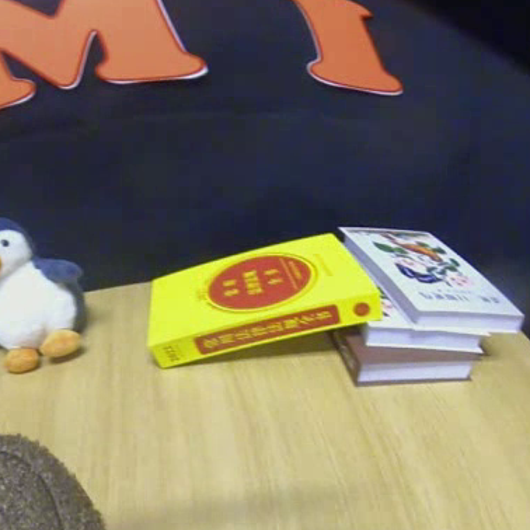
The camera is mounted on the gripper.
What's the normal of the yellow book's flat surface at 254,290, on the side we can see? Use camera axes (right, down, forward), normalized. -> (-0.27, -0.84, -0.47)
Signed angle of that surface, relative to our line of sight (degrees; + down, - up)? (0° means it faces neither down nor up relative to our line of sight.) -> -57
